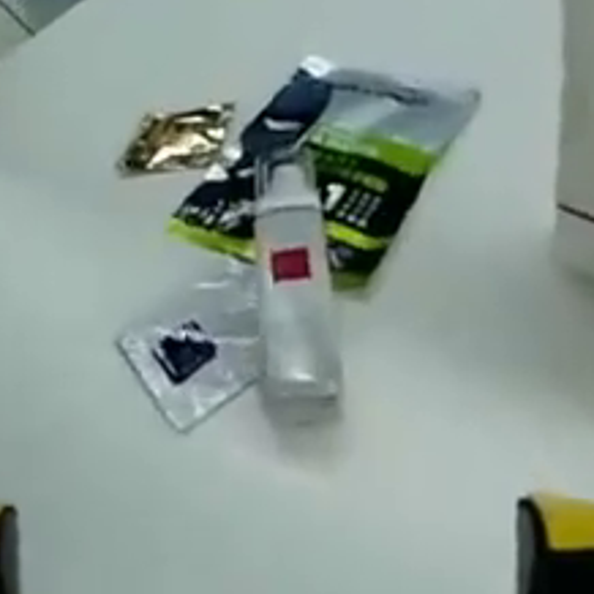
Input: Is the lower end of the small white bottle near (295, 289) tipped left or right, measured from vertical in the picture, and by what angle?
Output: 6 degrees right.
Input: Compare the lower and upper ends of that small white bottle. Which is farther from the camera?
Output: The upper end.
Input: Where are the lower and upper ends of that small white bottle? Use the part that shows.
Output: (308, 420) and (281, 157)
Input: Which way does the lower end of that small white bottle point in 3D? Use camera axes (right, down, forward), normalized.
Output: (0.08, 0.80, -0.59)
